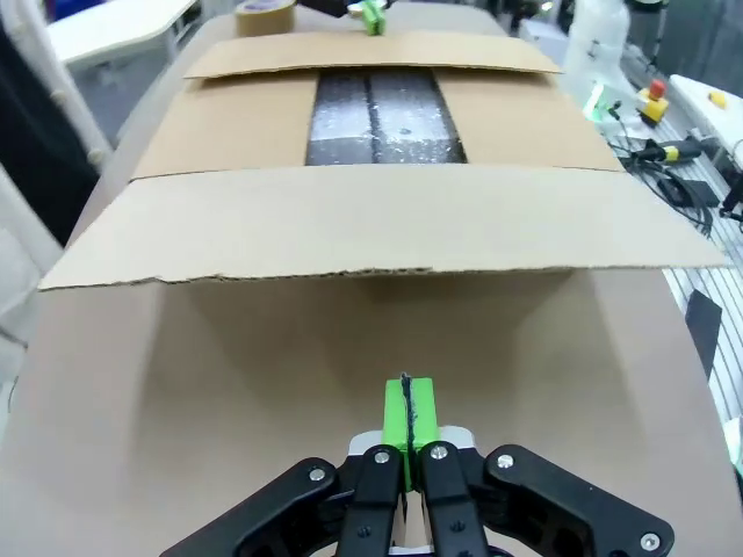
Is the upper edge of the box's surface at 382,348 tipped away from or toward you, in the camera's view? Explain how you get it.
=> Normal (right, down, forward): [0.01, -0.60, -0.80]
Result: away
